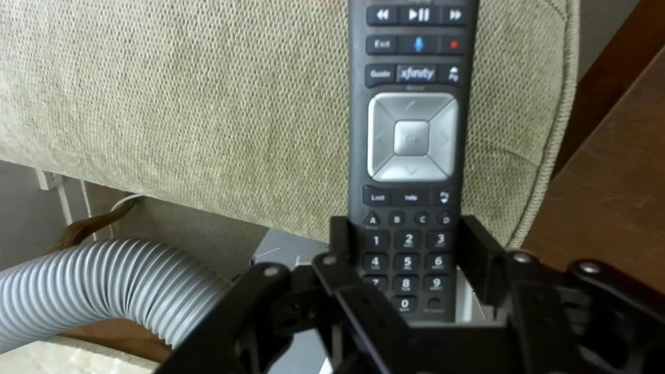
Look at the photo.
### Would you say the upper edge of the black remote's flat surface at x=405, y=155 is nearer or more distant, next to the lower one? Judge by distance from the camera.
Nearer

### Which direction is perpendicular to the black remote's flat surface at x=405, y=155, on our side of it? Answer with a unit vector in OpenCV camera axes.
(-0.03, 0.23, -0.97)

